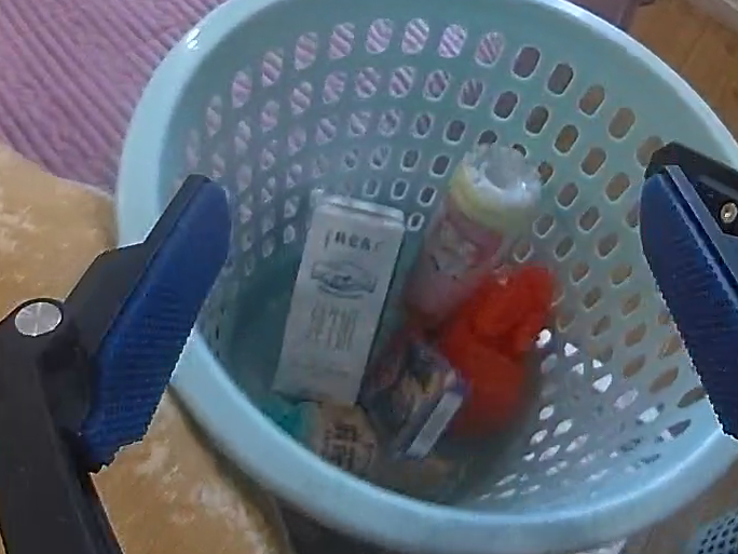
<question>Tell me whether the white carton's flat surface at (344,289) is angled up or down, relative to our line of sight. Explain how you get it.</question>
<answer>Normal (right, down, forward): [0.06, 0.40, -0.91]
Result: down</answer>
